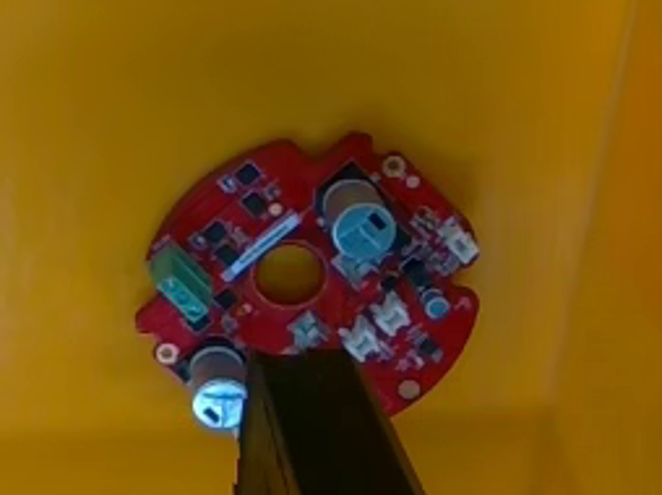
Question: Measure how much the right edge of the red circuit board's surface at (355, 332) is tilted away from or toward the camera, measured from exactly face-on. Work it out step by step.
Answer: Normal (right, down, forward): [0.17, 0.49, -0.85]
Result: 13 deg away from the camera

